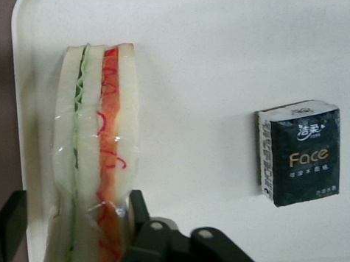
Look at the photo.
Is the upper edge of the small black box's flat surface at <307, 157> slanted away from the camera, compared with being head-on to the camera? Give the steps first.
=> Normal (right, down, forward): x=0.30, y=0.32, z=-0.90
Result: No.
